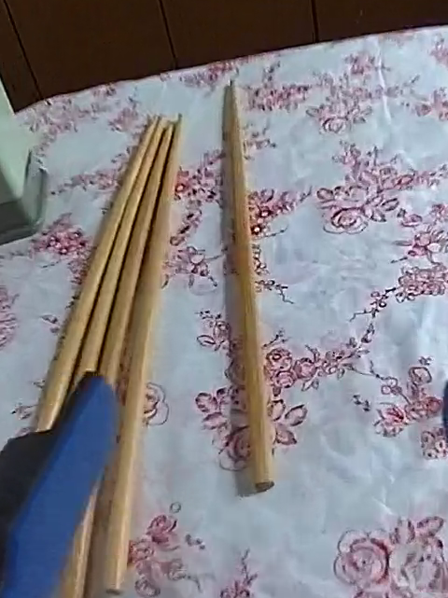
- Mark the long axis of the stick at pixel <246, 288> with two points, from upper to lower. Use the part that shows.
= <230, 84> and <266, 490>
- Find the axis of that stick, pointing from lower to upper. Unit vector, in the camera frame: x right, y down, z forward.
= (-0.04, -0.75, 0.66)
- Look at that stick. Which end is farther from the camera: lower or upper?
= the upper end
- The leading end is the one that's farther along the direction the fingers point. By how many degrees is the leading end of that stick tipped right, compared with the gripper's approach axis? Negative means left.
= -7
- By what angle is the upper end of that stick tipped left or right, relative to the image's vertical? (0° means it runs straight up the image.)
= left by 5°
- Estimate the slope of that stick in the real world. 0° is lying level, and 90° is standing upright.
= 1°
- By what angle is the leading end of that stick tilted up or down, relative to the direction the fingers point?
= up by 28°
